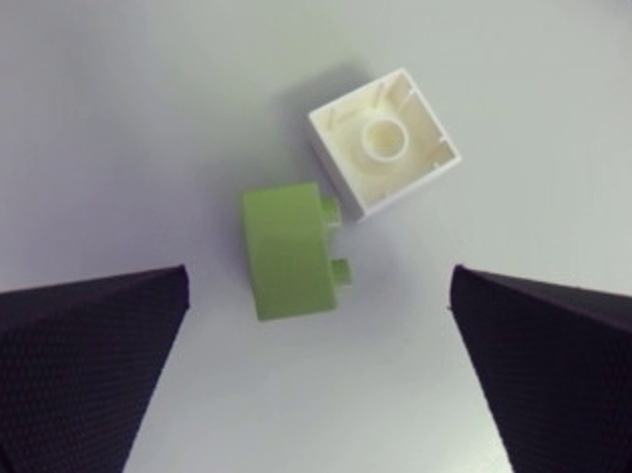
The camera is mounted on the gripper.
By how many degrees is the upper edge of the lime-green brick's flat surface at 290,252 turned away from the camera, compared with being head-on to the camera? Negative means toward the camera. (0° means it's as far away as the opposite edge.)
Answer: 4
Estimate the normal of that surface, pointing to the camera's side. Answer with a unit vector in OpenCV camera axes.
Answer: x=0.04, y=-0.10, z=-0.99
